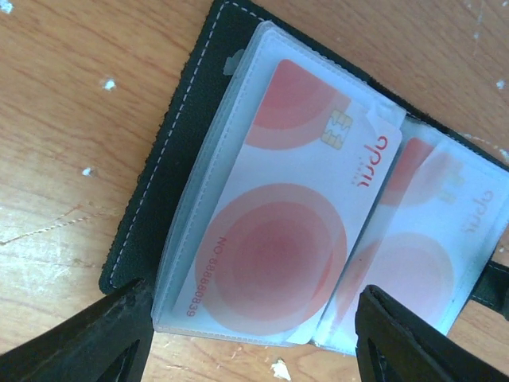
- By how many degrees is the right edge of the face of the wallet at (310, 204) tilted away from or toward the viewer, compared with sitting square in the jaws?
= 19° away from the viewer
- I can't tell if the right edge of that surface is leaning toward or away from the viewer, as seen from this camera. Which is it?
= Away from the viewer
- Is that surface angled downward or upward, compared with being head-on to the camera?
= Downward
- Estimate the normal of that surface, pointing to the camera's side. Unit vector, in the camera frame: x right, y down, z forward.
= (0.31, 0.21, -0.93)
